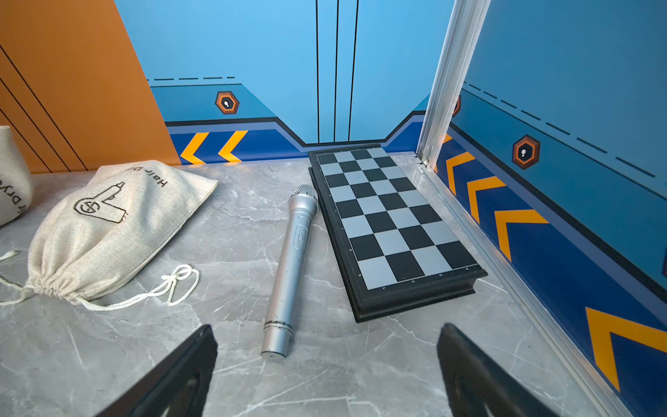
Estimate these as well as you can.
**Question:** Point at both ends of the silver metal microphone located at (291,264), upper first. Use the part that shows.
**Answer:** (306,184) and (272,359)

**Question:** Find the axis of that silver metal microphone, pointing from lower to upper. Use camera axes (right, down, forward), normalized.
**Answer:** [0.06, -0.71, 0.70]

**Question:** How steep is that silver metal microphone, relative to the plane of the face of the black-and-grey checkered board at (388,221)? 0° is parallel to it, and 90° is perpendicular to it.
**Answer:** 5 degrees.

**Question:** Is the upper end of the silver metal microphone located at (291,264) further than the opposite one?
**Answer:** Yep.

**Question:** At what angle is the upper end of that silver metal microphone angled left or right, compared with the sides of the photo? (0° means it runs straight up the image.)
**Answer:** 11 degrees right.

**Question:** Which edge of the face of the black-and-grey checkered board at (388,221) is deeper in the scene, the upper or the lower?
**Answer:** The upper edge.

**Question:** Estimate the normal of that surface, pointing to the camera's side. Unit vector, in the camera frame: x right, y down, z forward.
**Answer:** [0.02, -0.76, -0.65]

